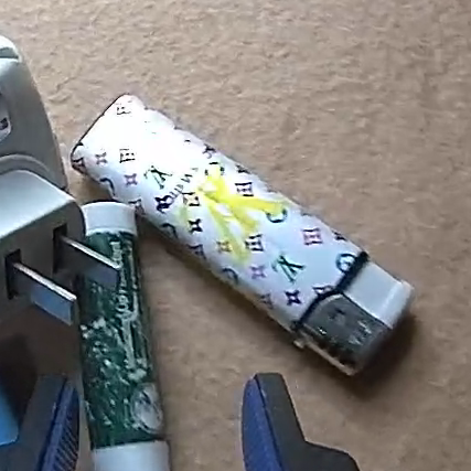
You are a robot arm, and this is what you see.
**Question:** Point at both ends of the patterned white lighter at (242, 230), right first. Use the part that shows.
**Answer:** (388, 343) and (94, 118)

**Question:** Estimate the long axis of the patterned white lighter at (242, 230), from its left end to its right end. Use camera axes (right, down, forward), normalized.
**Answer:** [0.77, 0.59, -0.23]

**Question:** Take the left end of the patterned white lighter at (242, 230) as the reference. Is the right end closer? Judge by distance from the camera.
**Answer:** Yes.

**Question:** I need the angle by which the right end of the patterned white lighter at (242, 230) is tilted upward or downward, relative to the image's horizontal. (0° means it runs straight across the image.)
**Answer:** Downward by 37°.

